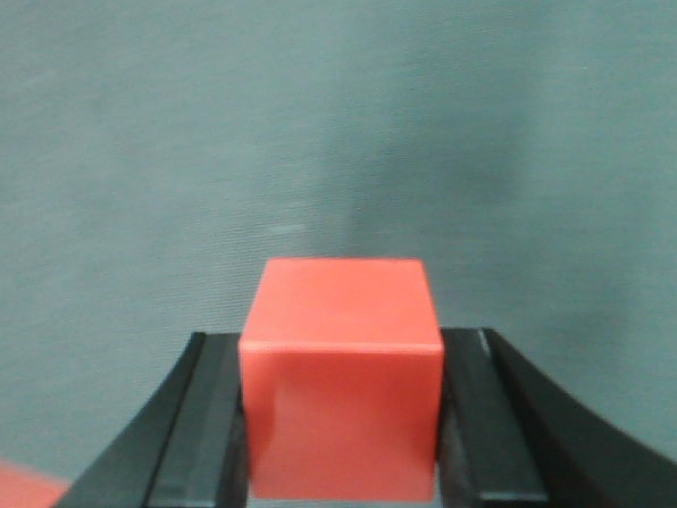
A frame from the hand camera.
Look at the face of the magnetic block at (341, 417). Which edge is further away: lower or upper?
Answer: lower
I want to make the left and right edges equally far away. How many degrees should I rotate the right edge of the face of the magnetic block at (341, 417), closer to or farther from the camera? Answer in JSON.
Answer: {"turn": "closer", "degrees": 2}
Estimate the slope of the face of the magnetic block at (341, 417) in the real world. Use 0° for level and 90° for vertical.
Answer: 30°
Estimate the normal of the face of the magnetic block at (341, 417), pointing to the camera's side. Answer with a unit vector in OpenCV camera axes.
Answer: (0.02, 0.46, -0.89)
